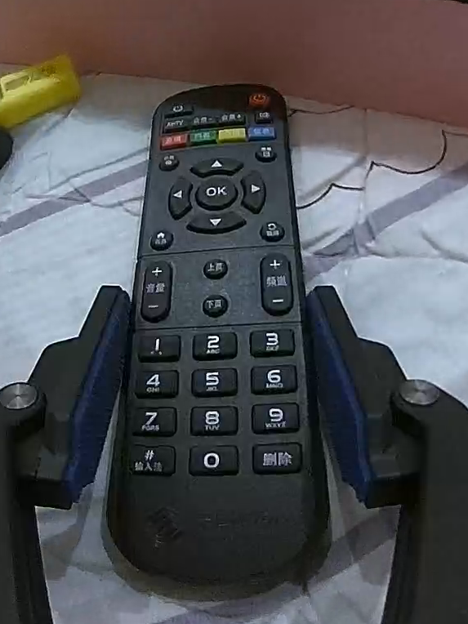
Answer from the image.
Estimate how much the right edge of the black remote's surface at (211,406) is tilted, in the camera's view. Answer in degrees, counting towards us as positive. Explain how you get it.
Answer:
Normal (right, down, forward): x=-0.09, y=-0.49, z=-0.87
Result: 7
